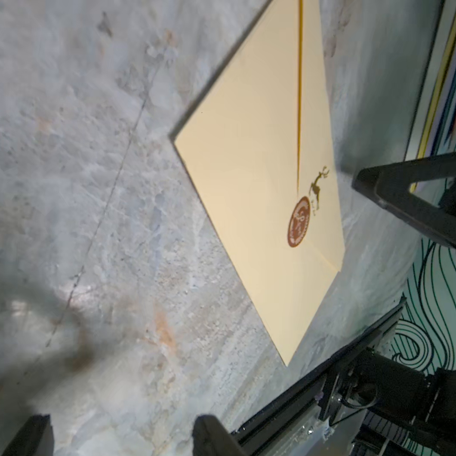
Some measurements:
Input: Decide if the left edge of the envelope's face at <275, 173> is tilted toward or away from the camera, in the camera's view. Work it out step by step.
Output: Normal (right, down, forward): (0.82, 0.20, -0.53)
Result: toward the camera
